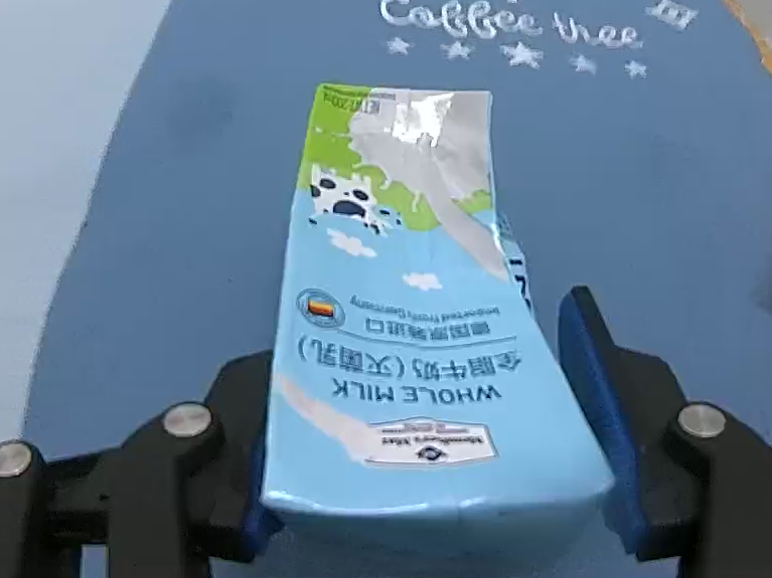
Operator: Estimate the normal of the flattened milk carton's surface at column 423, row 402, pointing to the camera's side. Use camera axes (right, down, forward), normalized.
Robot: [0.05, -0.76, -0.65]
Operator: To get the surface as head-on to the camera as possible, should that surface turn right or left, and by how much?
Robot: Turn it 6 degrees left.
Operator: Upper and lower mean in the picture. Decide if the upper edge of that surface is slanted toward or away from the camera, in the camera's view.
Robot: Away.
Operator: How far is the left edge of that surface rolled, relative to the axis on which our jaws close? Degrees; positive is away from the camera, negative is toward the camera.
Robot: -6
